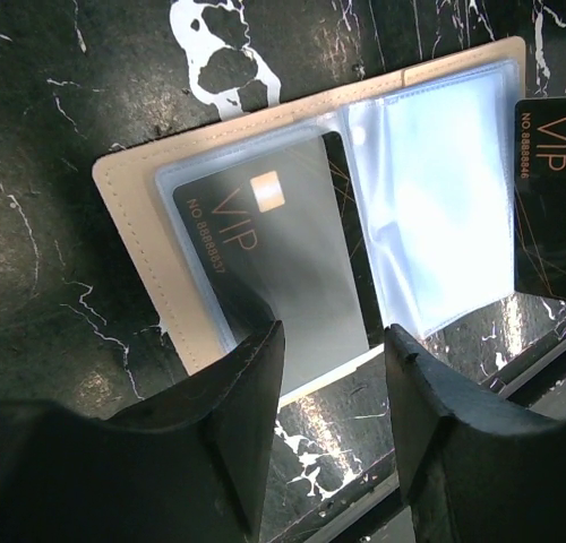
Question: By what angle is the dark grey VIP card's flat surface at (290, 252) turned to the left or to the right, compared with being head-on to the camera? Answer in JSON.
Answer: {"direction": "right", "degrees": 23}

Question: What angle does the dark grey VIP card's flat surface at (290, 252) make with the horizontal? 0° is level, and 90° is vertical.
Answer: 2 deg

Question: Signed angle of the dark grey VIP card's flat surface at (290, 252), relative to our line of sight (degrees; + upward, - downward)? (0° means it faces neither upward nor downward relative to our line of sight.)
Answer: -18

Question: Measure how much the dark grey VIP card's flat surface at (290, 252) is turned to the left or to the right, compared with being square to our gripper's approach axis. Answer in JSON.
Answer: {"direction": "right", "degrees": 30}

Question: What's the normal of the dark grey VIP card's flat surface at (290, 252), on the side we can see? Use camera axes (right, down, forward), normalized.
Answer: [0.36, 0.33, -0.88]

